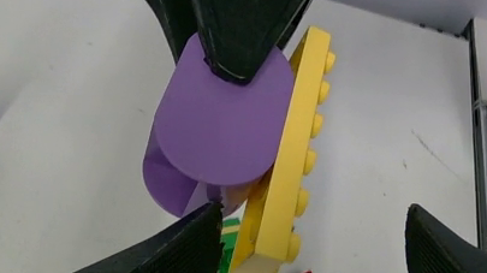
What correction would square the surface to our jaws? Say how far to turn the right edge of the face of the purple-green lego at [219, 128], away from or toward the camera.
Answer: Turn it 24 deg toward the camera
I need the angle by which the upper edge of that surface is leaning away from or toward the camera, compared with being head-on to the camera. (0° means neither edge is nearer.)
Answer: 29 deg away
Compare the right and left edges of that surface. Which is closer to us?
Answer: Left
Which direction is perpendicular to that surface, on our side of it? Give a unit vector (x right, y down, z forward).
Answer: x=0.26, y=-0.45, z=-0.85
